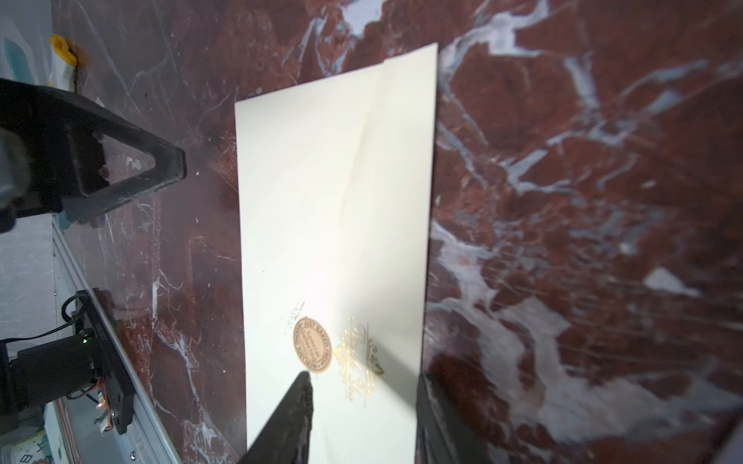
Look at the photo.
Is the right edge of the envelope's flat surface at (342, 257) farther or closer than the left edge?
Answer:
Closer
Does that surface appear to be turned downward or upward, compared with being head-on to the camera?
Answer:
Down
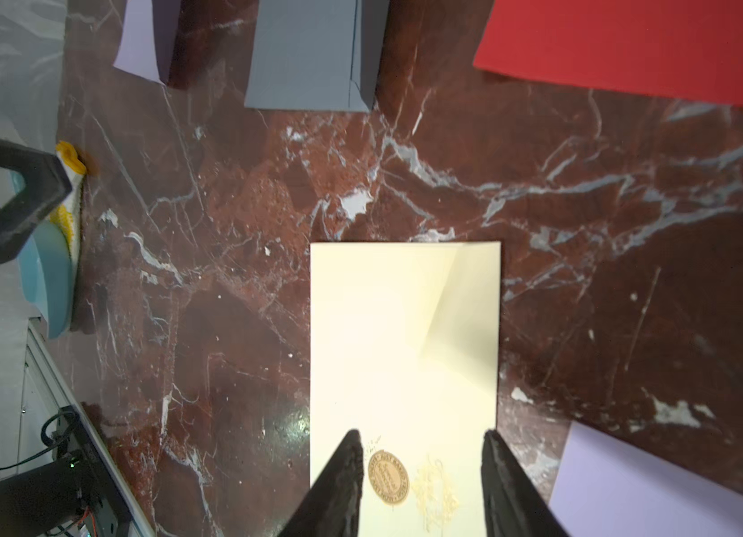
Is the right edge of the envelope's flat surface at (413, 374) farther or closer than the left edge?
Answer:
Closer
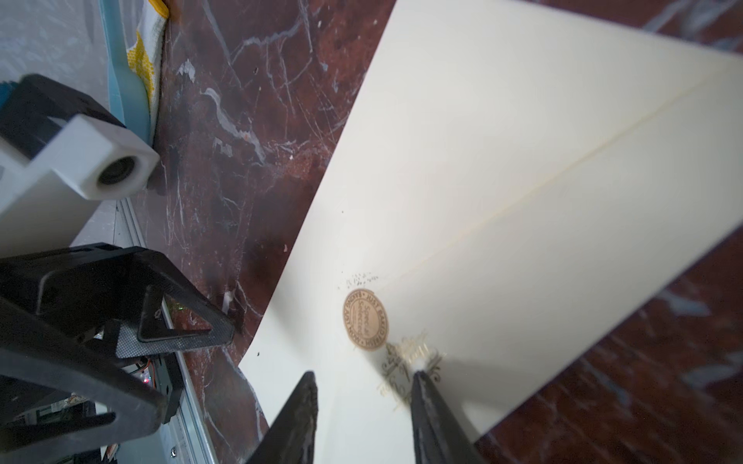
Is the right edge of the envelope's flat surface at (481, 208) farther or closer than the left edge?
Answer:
Closer
